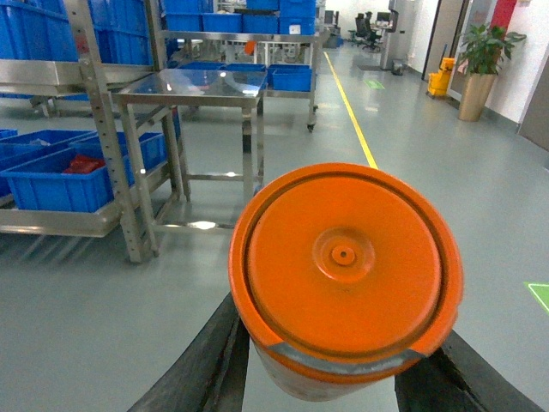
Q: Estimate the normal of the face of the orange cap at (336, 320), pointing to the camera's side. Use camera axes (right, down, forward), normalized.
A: [-0.03, -0.30, -0.95]
